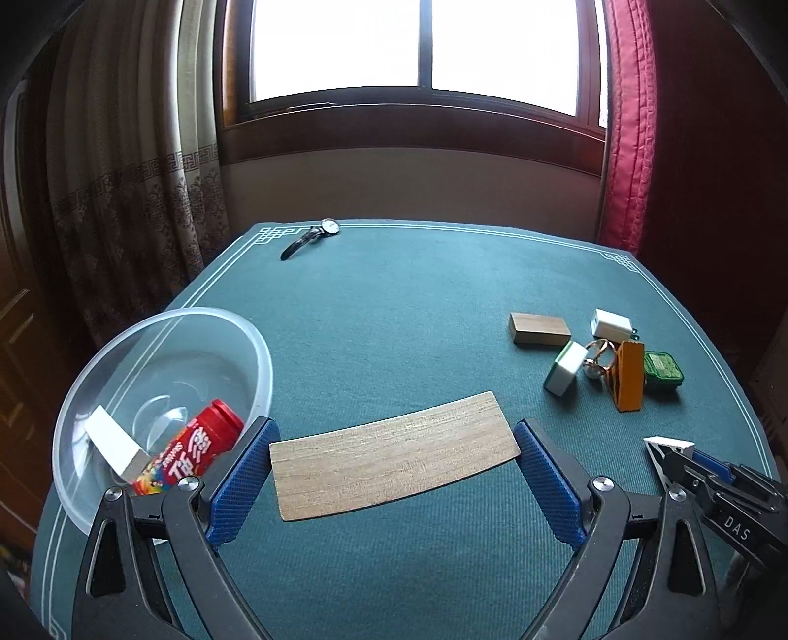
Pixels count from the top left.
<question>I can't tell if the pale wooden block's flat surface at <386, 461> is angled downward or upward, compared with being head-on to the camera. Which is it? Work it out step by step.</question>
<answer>Normal (right, down, forward): [0.05, -0.71, -0.70]
Result: up</answer>
